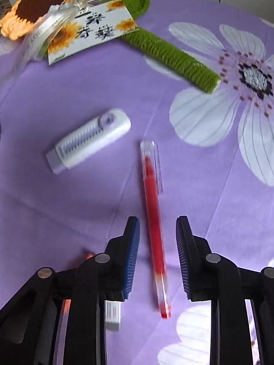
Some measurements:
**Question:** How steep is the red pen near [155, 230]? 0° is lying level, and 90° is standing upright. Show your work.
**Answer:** Ends: lower [164, 318]; upper [147, 140]
Axis, upper to lower (right, down, forward): (0.07, 0.97, -0.23)
Up: (-0.08, -0.21, -0.97)
Result: 0 deg

